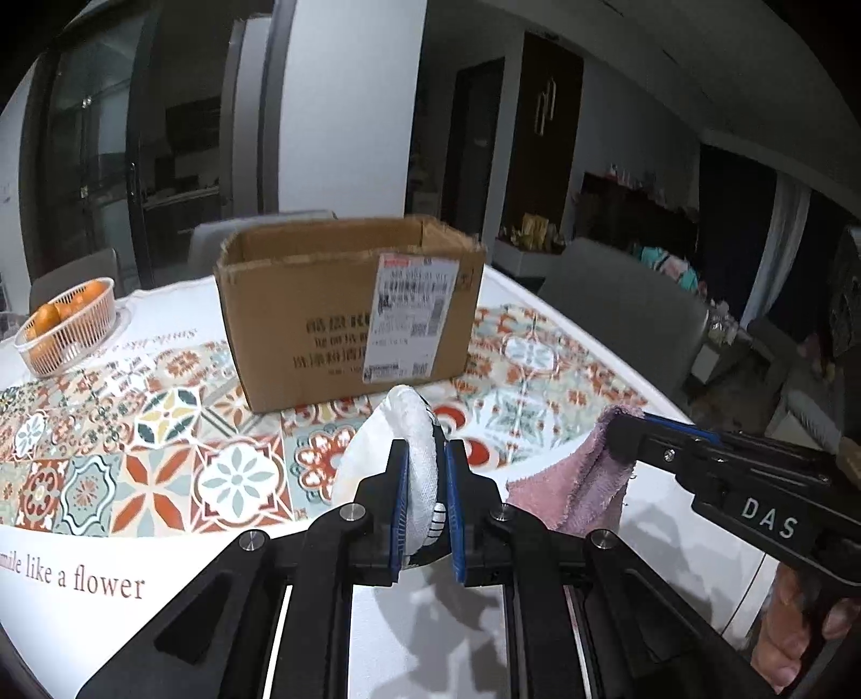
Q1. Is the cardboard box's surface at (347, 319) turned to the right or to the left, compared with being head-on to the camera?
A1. to the right

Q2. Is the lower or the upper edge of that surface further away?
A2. the lower edge

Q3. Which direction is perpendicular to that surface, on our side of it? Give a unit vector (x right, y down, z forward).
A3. [0.40, 0.54, -0.74]

